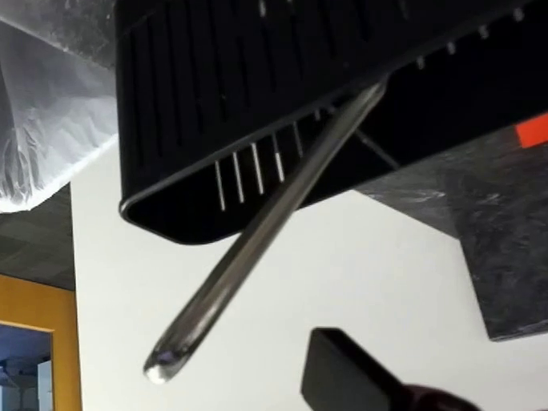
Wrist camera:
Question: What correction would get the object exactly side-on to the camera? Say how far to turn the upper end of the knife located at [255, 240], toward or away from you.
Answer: turn it toward me by 24°

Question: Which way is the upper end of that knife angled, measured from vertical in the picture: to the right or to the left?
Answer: to the right

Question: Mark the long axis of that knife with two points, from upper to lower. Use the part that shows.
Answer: [380, 75] and [149, 380]

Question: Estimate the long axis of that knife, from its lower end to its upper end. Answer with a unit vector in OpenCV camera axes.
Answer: [0.52, -0.74, 0.43]

